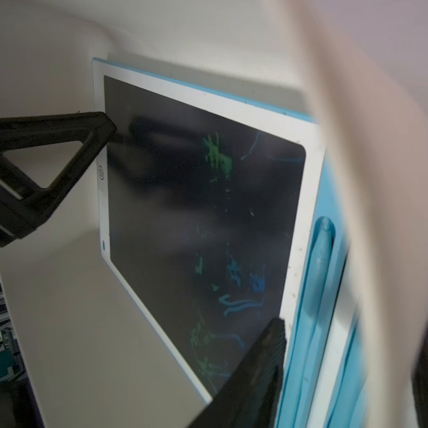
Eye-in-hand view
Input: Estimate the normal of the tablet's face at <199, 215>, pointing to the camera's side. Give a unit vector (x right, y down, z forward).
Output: [-0.84, 0.21, -0.49]
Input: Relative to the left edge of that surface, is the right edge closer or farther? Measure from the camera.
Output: Closer.
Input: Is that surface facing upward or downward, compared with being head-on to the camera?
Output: Down.
